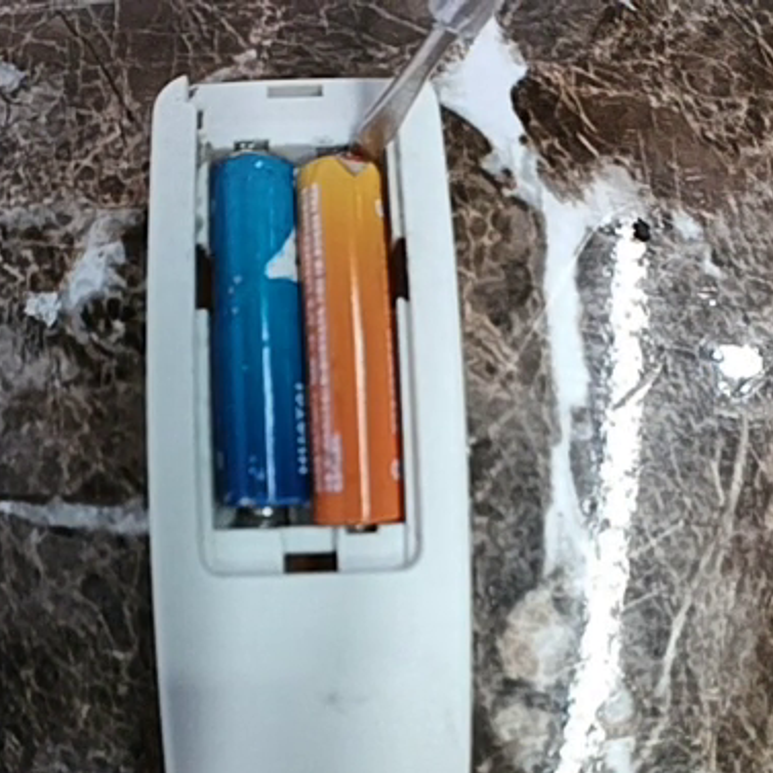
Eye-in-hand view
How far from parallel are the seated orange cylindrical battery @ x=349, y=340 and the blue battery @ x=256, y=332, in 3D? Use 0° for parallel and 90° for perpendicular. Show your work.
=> Ends: upper x=338, y=155; lower x=359, y=526
Axis, lower to upper (right, down, forward): (-0.05, -0.99, 0.14)
Other ends: upper x=251, y=152; lower x=263, y=513
Other axis, lower to upper: (-0.05, -0.99, 0.15)
Result: 0 deg
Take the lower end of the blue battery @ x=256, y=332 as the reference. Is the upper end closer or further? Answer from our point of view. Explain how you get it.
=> Ends: upper x=251, y=152; lower x=263, y=513
Axis, lower to upper (right, down, forward): (-0.05, -0.99, 0.15)
Result: further
